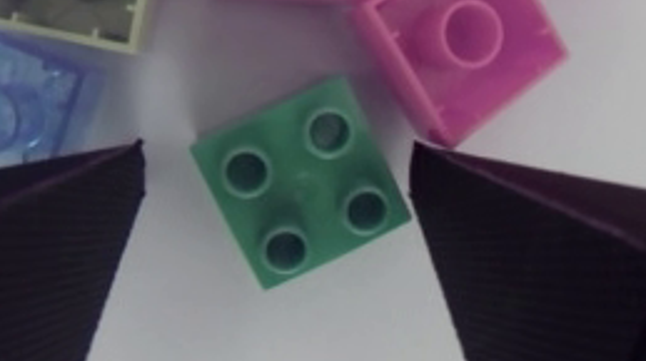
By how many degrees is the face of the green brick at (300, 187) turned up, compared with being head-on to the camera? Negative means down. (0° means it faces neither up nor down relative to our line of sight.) -7
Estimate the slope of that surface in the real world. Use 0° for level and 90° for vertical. 6 degrees
